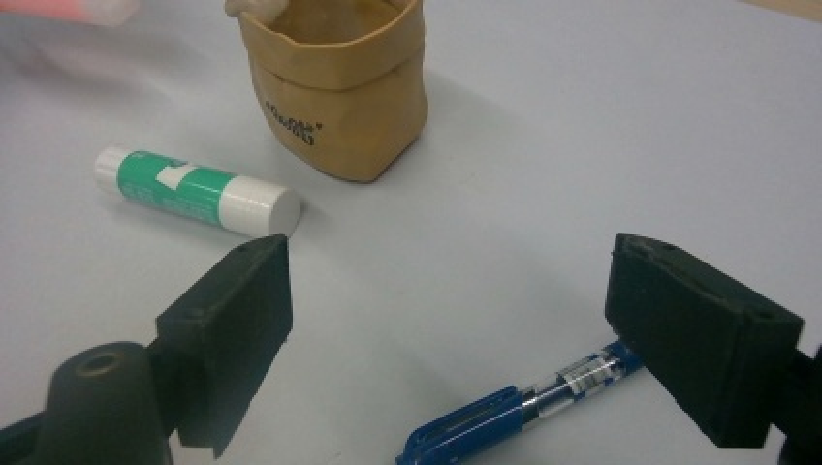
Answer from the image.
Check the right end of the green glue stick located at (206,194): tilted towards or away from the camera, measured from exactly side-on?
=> towards
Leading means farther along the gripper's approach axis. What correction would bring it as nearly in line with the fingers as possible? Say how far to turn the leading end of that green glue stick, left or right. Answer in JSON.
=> {"turn": "right", "degrees": 73}
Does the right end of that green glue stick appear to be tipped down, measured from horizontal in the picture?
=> yes
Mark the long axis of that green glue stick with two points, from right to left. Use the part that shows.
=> (298,219) and (94,165)
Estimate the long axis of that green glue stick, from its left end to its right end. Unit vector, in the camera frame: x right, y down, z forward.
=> (0.95, 0.24, -0.21)
